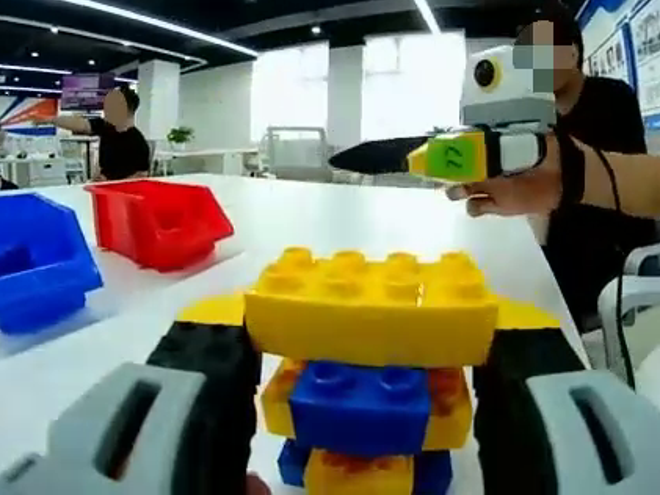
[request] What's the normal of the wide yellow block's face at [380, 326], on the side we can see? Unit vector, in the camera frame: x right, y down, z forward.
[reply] x=-0.19, y=0.32, z=-0.93
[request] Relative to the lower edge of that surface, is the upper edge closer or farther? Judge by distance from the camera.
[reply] Closer.
